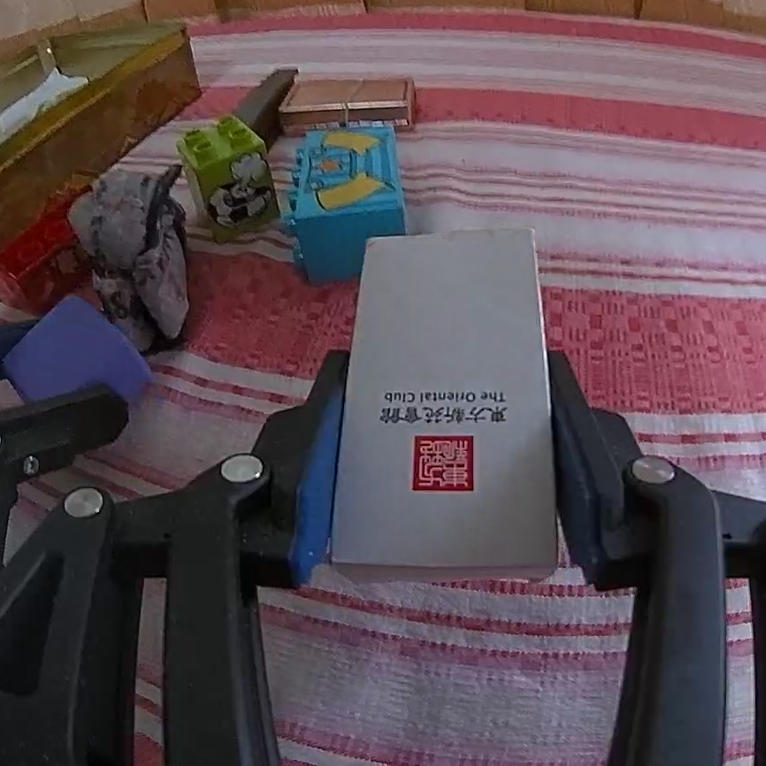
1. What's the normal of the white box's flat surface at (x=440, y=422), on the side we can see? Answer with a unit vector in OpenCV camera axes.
[-0.19, -0.42, -0.89]
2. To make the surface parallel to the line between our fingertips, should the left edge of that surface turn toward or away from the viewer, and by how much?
Turn it 6 deg toward the viewer.
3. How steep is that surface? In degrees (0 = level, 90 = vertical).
12 deg.
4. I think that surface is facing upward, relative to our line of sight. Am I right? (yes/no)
Yes.
